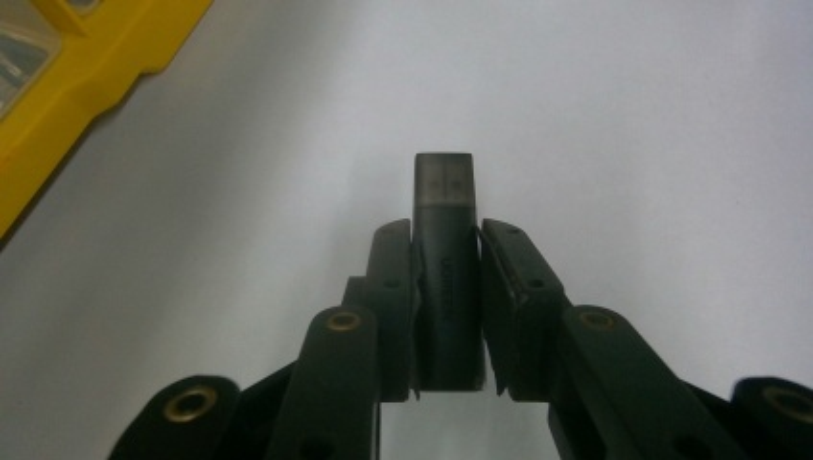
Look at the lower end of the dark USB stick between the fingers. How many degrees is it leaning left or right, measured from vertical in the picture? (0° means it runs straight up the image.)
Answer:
Right by 1 degree.
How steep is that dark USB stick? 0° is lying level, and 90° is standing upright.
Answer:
1 degree.
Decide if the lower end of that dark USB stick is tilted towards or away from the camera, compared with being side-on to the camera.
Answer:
Towards.
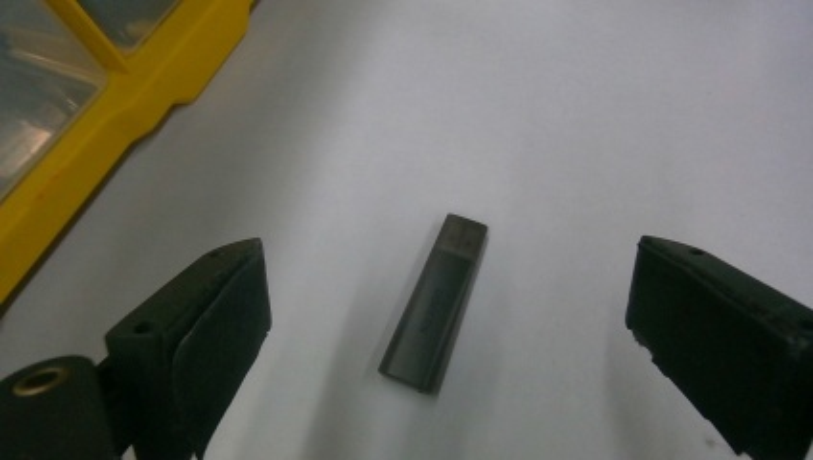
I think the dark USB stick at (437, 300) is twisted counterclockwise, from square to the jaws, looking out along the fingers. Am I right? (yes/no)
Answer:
No.
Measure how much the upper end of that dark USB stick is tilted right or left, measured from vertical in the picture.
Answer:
Right by 20 degrees.
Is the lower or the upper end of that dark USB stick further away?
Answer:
Upper.
